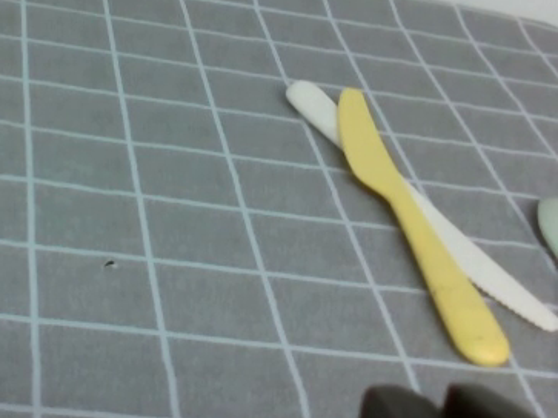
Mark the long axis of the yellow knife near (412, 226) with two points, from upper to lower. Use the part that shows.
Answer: (334, 95) and (496, 365)
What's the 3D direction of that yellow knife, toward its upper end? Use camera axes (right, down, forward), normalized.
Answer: (-0.29, -0.66, 0.69)
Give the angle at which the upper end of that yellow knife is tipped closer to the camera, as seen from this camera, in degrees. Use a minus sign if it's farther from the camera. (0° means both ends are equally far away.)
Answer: -41
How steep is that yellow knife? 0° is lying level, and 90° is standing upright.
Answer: 1 deg.
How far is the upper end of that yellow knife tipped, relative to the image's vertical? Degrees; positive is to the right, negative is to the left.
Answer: -31
